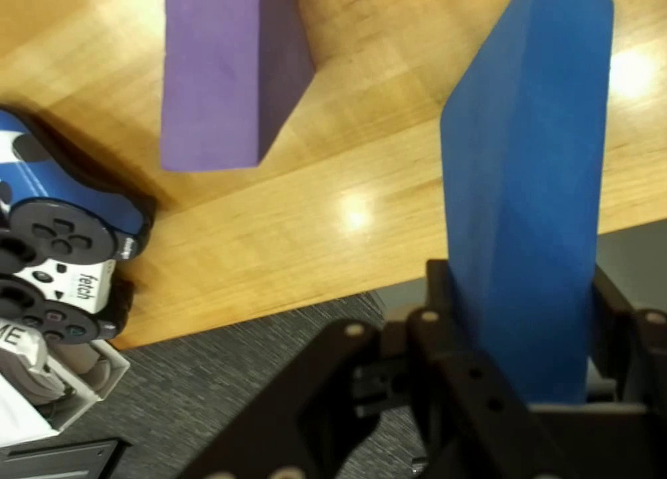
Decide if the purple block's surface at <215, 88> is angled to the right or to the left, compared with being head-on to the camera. left
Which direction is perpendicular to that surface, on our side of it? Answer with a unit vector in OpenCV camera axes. (-0.25, -0.04, -0.97)
